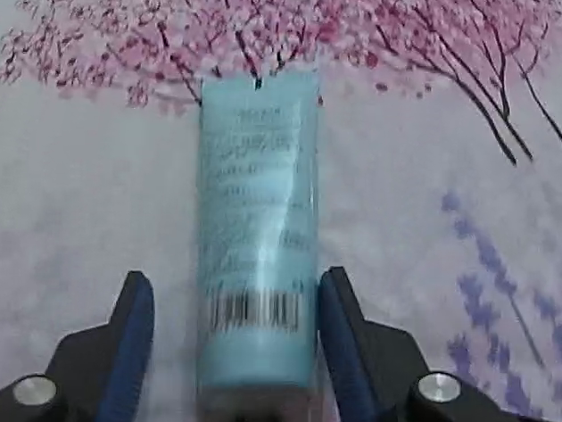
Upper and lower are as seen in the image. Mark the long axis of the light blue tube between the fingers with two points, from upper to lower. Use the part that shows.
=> (264, 69) and (248, 415)
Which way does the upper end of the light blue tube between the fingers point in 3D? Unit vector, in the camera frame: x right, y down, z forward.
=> x=0.01, y=-0.80, z=0.60
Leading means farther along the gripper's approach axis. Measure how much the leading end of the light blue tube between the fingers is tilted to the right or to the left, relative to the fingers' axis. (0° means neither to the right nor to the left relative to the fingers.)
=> Right by 4 degrees.
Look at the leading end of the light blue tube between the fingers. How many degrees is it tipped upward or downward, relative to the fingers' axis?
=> Up by 32 degrees.
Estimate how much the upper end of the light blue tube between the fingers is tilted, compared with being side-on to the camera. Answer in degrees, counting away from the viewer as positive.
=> 37
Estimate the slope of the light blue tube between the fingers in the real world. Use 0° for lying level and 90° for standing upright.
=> 4 degrees.
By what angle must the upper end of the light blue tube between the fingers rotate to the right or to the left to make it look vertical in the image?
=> Turn it left by 3 degrees.
